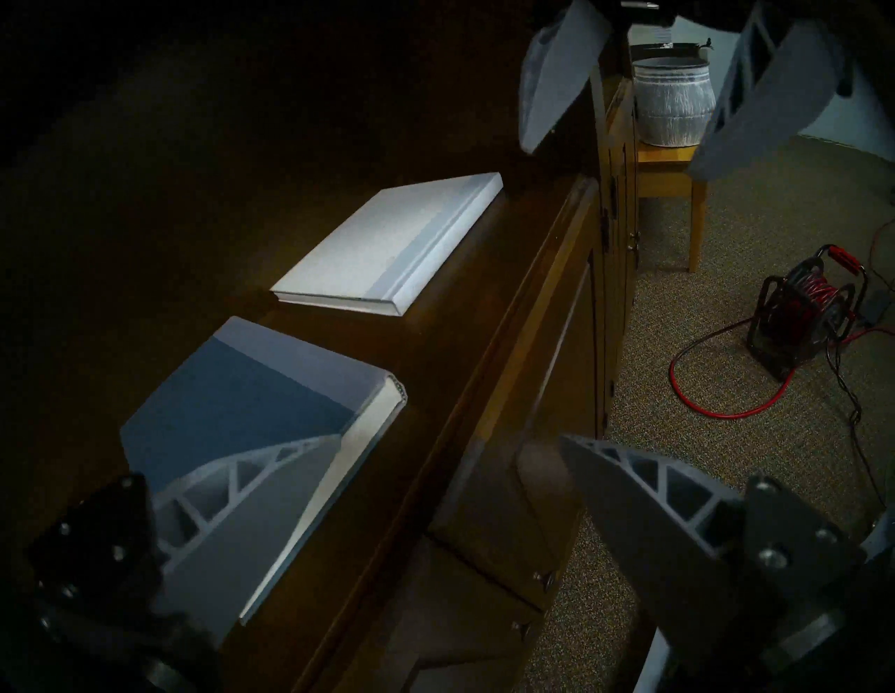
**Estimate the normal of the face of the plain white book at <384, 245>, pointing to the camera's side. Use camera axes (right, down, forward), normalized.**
x=-0.31, y=-0.67, z=-0.68

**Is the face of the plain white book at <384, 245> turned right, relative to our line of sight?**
No.

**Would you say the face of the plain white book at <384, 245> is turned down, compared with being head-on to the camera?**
No.

